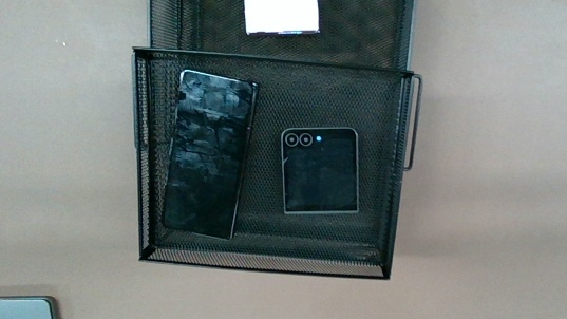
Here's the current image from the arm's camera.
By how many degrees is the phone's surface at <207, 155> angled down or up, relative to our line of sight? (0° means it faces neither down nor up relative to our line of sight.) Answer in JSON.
{"direction": "down", "degrees": 10}
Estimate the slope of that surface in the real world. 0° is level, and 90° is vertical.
7 deg.
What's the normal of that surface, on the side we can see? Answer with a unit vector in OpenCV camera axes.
x=-0.01, y=0.19, z=-0.98
